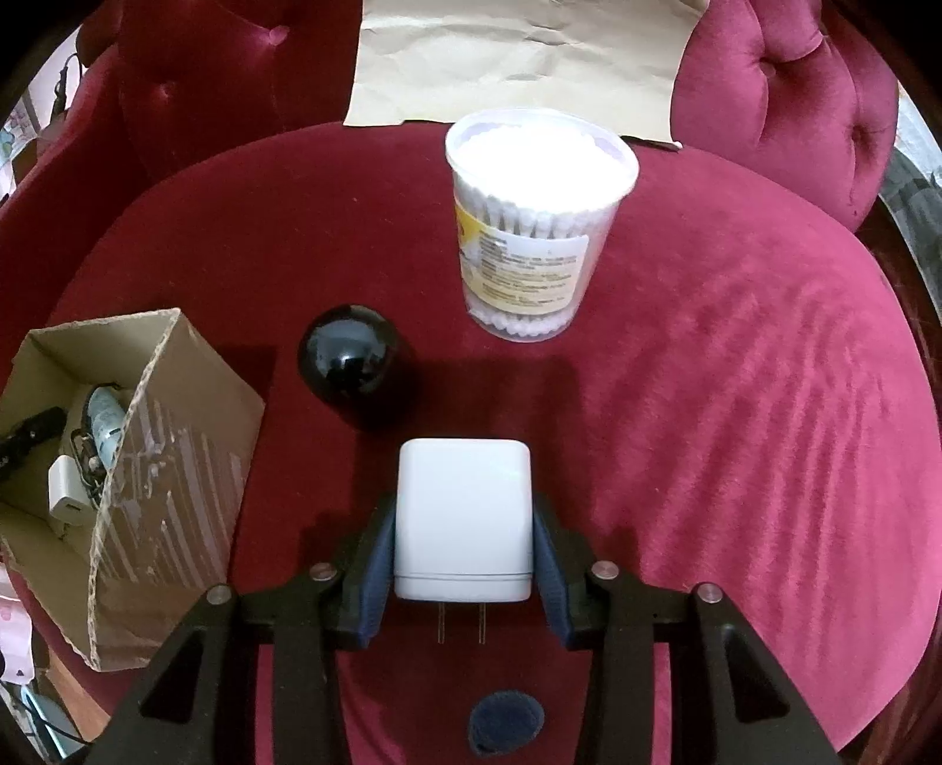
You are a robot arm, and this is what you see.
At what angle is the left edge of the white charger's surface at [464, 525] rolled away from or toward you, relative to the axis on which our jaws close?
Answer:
toward me by 2°
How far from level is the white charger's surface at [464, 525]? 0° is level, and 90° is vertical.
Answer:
4°
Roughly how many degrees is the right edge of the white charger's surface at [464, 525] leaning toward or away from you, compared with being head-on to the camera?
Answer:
away from me by 2°
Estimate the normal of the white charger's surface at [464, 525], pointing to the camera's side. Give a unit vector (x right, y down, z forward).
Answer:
[0.05, -0.44, -0.89]
